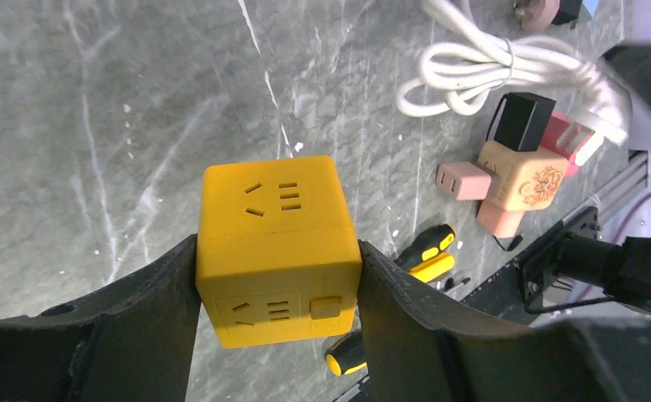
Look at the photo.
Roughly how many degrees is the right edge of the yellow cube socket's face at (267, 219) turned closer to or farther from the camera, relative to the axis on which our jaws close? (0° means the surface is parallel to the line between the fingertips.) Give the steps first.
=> Normal (right, down, forward): x=0.04, y=-0.65, z=-0.76
Line between the fingertips: x=1.00, y=0.01, z=0.07
Result: 1° closer
